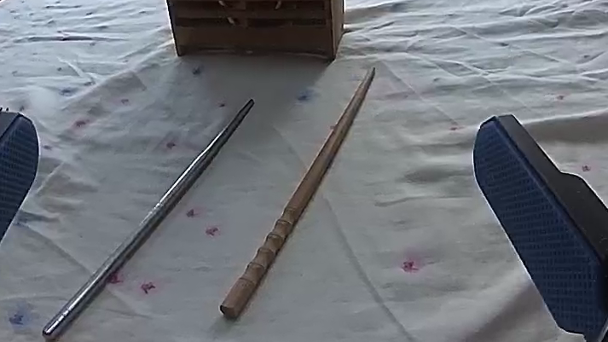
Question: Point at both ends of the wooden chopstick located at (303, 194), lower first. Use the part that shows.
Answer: (225, 316) and (374, 67)

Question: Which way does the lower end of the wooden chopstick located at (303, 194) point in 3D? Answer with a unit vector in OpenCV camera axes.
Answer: [-0.35, 0.59, -0.73]

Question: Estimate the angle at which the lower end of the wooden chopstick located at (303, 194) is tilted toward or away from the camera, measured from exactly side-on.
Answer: 49 deg toward

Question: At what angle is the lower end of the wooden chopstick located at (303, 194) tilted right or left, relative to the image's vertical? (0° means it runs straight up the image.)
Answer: 31 deg left

